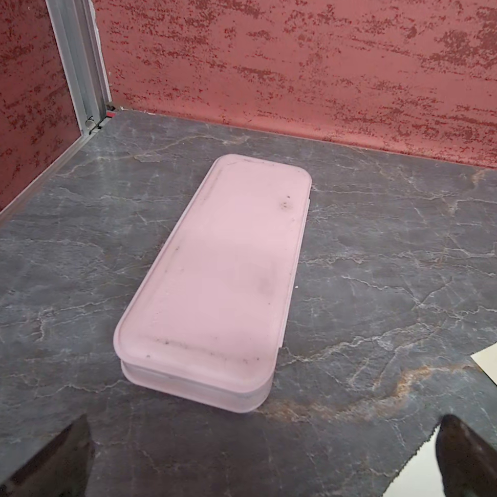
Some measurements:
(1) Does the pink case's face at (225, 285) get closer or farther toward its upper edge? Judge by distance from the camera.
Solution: farther
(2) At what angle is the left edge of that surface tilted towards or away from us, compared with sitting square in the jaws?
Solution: 6° towards
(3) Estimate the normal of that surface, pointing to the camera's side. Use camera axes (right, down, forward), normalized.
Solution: (0.06, -0.70, -0.71)
